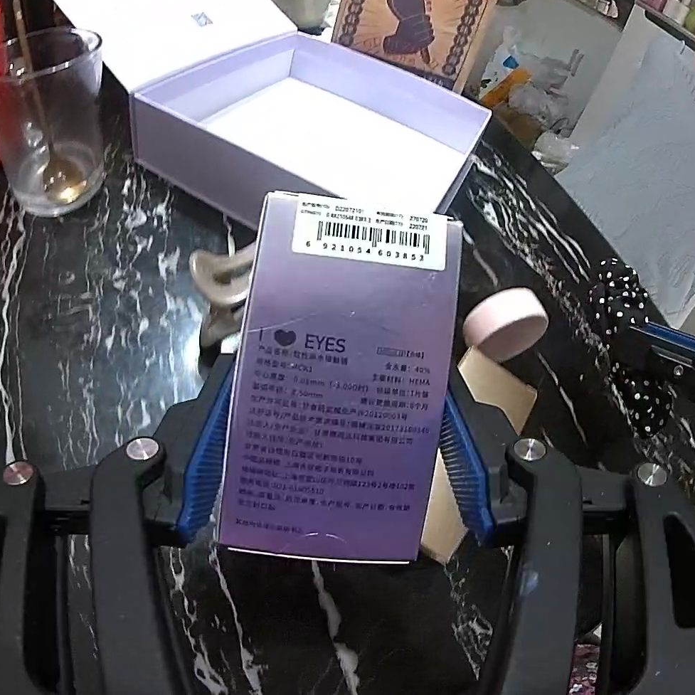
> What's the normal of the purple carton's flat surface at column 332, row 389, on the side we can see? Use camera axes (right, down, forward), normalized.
x=0.11, y=0.00, z=-0.99
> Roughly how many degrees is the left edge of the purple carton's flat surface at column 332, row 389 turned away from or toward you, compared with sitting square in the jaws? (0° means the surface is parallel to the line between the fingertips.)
3° toward me.
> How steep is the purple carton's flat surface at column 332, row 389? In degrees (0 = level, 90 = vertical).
31°.
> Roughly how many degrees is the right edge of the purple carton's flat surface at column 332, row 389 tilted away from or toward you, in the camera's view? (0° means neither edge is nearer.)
4° away from me.
